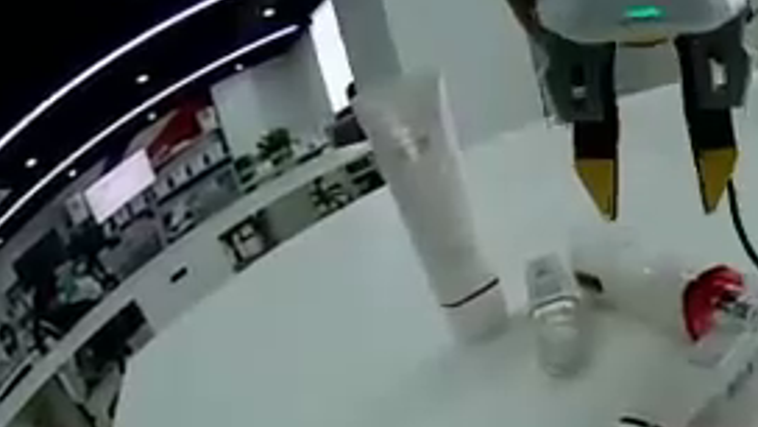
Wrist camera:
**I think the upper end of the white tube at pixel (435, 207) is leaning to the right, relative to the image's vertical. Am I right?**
no

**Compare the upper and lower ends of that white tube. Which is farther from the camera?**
the lower end

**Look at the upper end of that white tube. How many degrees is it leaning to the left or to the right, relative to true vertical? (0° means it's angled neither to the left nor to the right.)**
0°

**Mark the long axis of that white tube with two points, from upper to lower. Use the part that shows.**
(394, 79) and (482, 336)

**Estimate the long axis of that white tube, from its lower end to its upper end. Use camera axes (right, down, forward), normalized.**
x=-0.39, y=-0.91, z=-0.15

